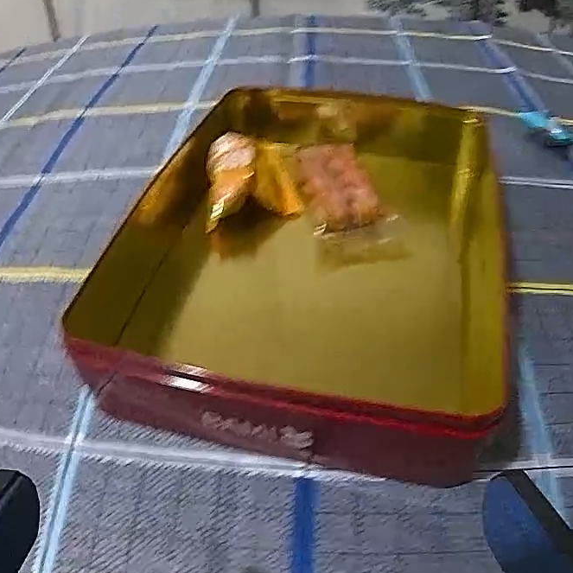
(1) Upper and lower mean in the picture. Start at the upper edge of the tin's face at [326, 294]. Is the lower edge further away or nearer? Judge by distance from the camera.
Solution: nearer
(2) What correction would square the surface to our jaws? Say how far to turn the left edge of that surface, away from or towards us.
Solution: turn it towards us by 4°
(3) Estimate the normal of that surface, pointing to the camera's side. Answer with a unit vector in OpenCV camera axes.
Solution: x=-0.03, y=-0.69, z=-0.72
